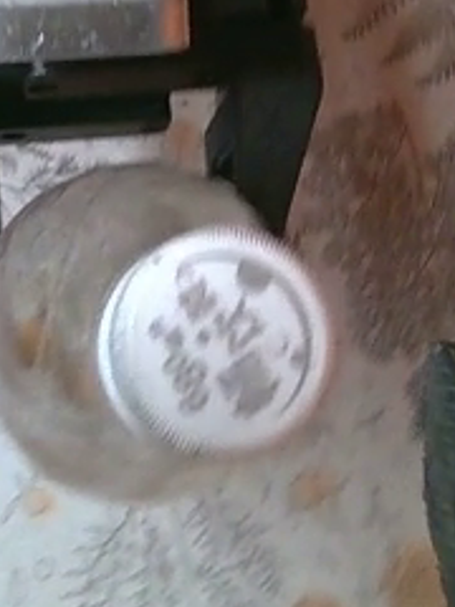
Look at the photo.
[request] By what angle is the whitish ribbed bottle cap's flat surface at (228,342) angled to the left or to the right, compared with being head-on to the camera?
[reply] to the right by 4°
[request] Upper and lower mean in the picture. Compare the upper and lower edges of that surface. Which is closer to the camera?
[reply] the upper edge
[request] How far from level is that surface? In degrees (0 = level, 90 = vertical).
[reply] 23°
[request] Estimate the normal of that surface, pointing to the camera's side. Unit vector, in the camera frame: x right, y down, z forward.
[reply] x=0.07, y=0.18, z=-0.98
